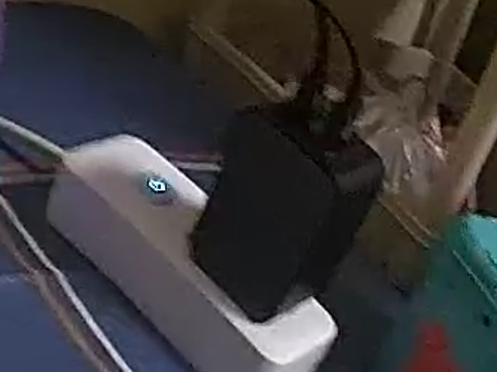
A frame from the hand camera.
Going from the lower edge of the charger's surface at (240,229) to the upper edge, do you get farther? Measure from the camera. no
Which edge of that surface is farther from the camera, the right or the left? the left edge
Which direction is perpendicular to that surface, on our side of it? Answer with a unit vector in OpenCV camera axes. x=-0.52, y=0.25, z=-0.82
